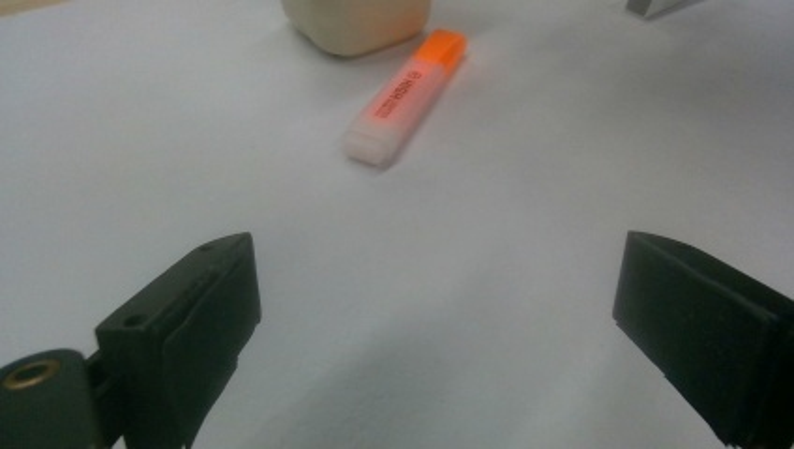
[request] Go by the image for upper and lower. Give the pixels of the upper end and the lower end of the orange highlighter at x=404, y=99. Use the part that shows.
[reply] x=457, y=30 and x=356, y=162
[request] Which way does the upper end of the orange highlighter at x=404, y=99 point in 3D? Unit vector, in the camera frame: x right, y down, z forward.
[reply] x=0.42, y=-0.72, z=0.56
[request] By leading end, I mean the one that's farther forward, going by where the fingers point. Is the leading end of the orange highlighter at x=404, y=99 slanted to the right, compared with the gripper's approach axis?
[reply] yes
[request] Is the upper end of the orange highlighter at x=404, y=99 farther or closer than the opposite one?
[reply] farther
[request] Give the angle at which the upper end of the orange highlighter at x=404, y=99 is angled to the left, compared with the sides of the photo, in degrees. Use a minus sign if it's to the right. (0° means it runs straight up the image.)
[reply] -37
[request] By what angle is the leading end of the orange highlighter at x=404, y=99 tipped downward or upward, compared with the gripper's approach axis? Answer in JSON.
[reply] {"direction": "up", "degrees": 34}
